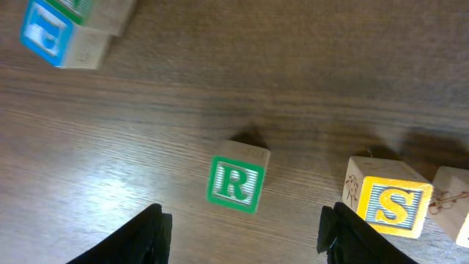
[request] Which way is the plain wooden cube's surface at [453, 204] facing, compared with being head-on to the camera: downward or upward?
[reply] Upward.
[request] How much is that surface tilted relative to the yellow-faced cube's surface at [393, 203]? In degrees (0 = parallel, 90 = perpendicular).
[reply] 89°.
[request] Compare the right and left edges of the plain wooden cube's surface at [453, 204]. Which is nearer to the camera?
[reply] The right edge.
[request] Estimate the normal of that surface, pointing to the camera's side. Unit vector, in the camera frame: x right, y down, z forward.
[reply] x=-0.96, y=-0.19, z=0.18
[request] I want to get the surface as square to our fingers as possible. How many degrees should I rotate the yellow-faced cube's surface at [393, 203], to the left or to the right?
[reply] Turn it 13° to the right.
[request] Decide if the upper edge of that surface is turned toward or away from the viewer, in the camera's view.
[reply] Toward the viewer.
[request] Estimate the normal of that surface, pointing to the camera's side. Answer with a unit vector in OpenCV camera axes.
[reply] x=-0.22, y=0.24, z=-0.95
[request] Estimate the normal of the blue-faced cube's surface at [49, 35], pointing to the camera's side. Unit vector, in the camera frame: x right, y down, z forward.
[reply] x=-0.20, y=0.25, z=-0.95
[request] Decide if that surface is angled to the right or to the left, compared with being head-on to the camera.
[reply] To the left.
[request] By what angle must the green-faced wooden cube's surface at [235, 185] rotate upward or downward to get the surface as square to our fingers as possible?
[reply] Turn it 11° downward.
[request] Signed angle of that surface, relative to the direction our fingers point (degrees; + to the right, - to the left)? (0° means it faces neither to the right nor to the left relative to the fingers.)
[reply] -11
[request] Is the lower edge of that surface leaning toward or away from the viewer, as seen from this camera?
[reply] Away from the viewer.
